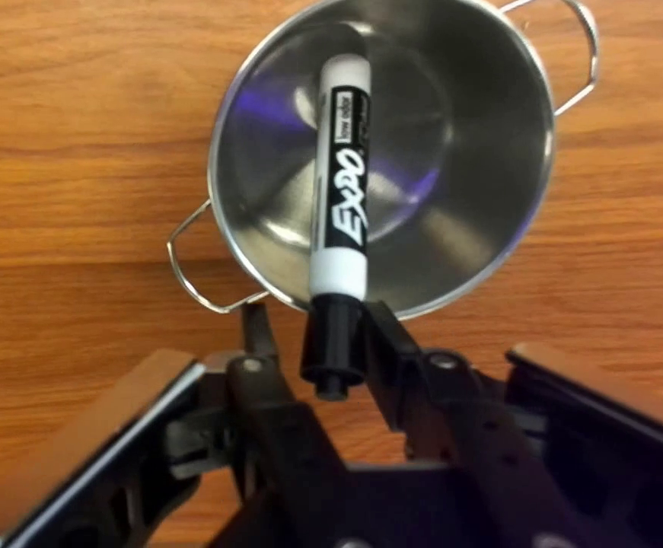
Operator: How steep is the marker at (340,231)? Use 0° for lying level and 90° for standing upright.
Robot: 39°
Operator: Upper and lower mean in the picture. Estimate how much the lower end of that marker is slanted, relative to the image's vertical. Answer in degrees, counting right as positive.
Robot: -3
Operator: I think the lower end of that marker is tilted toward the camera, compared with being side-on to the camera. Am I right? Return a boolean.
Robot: True
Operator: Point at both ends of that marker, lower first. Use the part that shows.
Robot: (332,399) and (348,53)
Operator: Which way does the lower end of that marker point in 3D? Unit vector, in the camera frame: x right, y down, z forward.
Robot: [-0.05, 0.93, -0.37]
